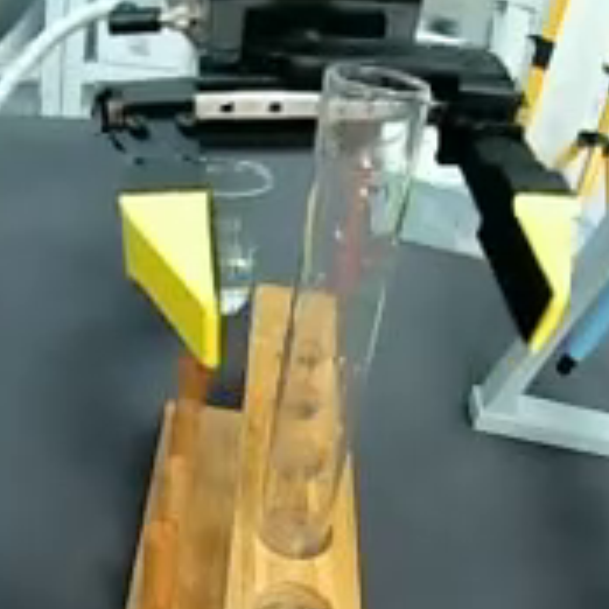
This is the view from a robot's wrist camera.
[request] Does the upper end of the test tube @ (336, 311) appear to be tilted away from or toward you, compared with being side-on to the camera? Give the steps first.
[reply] Ends: upper (386, 68); lower (282, 556)
Axis, lower to upper (right, down, forward): x=0.16, y=-0.85, z=-0.51
Result: toward me
